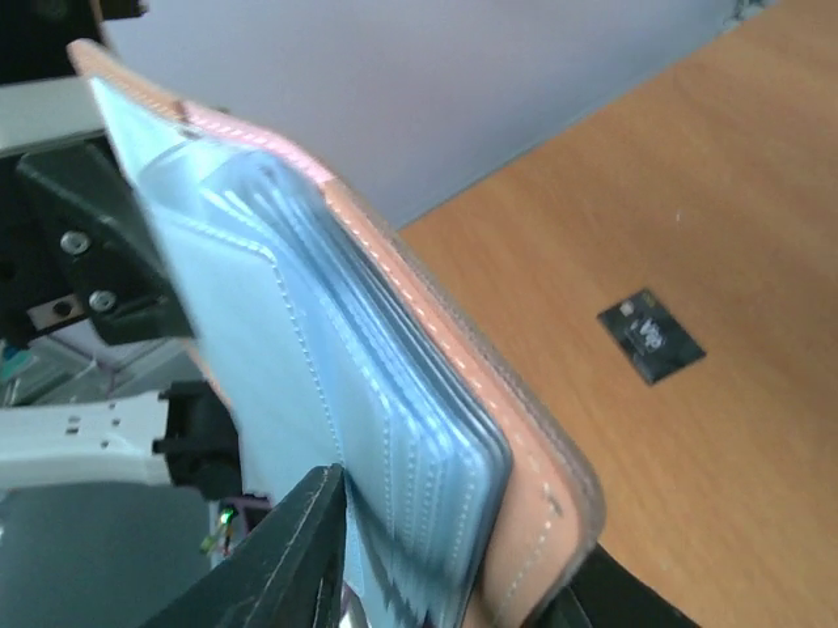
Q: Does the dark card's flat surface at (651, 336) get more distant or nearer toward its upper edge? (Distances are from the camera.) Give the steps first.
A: Normal (right, down, forward): x=-0.41, y=-0.53, z=-0.74
Result: more distant
